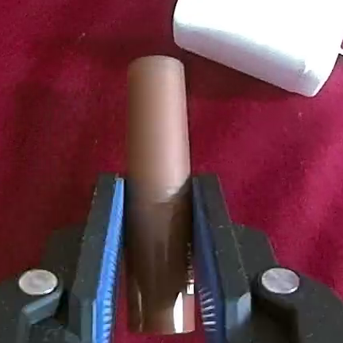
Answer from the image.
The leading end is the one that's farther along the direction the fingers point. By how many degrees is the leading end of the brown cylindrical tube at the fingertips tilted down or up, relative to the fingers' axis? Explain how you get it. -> Ends: upper x=155, y=56; lower x=159, y=334
Axis, lower to upper (right, down, forward): [-0.02, -0.97, 0.25]
Fingers: [-0.03, -0.46, 0.89]
Result: 48 degrees up
